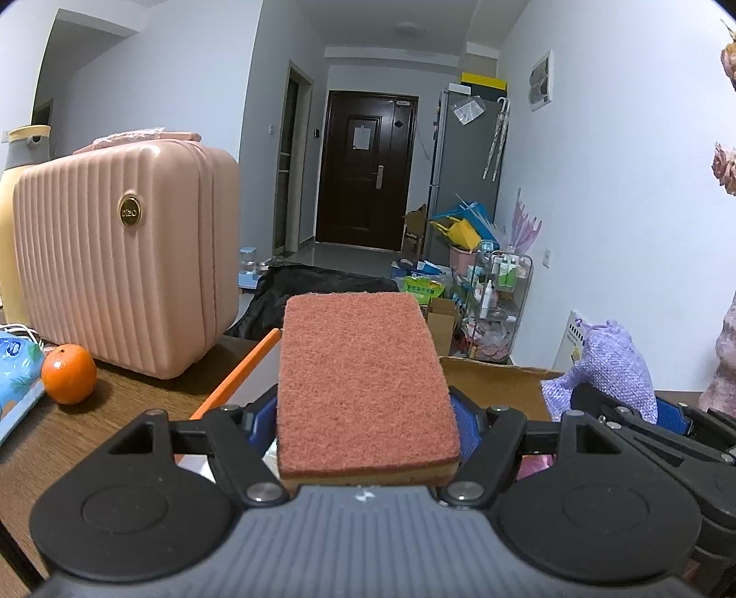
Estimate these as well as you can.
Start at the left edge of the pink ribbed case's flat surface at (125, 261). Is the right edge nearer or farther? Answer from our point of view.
nearer
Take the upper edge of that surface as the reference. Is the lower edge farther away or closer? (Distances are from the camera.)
farther away
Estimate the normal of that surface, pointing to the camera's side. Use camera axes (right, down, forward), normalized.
(-0.07, 0.33, -0.94)
